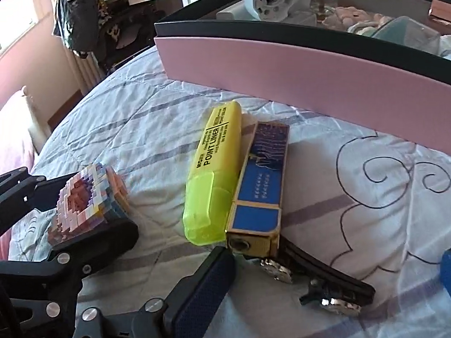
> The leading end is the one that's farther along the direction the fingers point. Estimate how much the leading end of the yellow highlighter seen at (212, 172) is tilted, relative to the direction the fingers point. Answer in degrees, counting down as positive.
-28
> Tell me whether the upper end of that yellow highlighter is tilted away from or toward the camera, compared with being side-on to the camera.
away
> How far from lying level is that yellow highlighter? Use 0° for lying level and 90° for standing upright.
11 deg
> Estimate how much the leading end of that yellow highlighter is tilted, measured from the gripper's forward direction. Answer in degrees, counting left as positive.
13
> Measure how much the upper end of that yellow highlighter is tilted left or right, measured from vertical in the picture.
12 deg right
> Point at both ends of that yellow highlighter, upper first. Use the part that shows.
(231, 100) and (200, 245)
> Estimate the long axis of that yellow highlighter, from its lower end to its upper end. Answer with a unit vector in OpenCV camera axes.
x=0.11, y=-0.64, z=0.76
